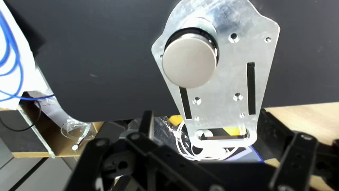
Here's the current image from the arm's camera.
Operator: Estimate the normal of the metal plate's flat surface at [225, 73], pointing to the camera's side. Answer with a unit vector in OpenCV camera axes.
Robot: (-0.19, 0.50, -0.85)
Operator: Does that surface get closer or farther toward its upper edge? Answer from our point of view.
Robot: closer
